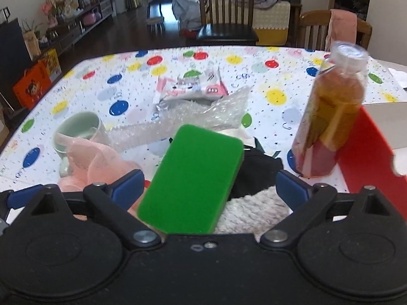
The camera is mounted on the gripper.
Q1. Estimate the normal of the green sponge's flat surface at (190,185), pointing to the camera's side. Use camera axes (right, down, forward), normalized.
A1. x=-0.14, y=-0.42, z=-0.90

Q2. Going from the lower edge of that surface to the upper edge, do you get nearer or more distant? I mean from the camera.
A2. More distant.

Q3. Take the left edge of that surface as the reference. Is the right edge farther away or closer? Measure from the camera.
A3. Closer.

